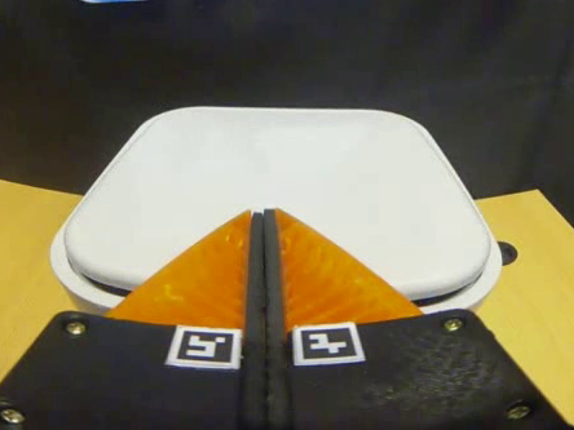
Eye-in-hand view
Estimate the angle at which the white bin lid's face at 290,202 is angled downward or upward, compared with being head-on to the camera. up by 50 deg
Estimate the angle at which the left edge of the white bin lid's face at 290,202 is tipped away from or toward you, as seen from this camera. toward by 3 deg
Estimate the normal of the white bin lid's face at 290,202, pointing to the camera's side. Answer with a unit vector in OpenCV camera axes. (0.03, -0.75, -0.67)
